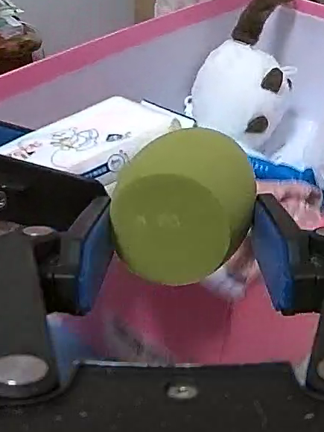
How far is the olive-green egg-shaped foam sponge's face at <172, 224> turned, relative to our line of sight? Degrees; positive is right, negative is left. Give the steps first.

Normal (right, down, forward): x=-0.18, y=0.32, z=-0.93
Result: -10

